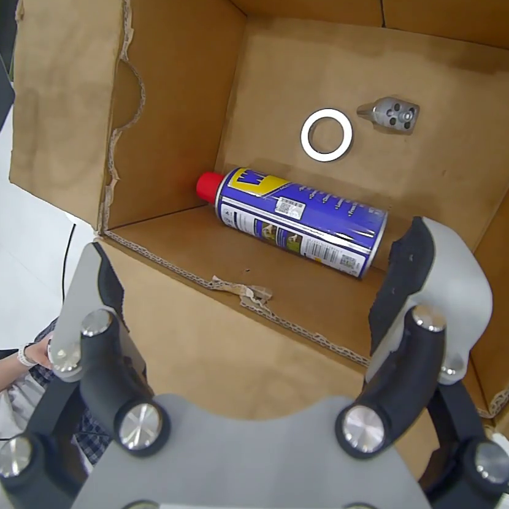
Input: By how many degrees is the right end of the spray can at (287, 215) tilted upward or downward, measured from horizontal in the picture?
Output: 21 degrees downward.
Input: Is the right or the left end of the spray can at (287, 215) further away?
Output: The left end.
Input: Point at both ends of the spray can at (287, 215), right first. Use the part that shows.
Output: (377, 250) and (198, 180)
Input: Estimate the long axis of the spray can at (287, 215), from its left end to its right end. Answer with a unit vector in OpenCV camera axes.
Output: [0.86, 0.39, -0.32]
